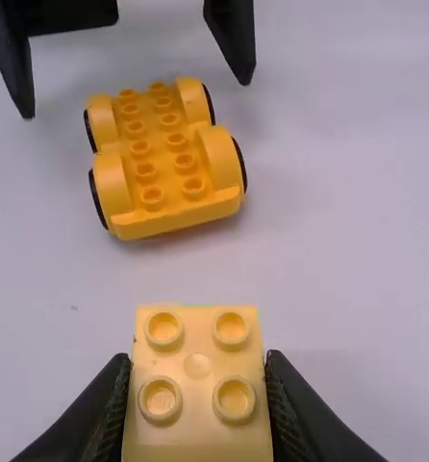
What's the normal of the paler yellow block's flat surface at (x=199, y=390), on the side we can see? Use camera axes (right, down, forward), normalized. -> [0.02, -0.63, -0.78]
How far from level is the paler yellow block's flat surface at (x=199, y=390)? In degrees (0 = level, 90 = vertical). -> 5°
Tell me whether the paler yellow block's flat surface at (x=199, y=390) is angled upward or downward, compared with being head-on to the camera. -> Up
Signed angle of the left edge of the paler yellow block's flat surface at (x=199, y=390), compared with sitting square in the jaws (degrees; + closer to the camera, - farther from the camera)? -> 0
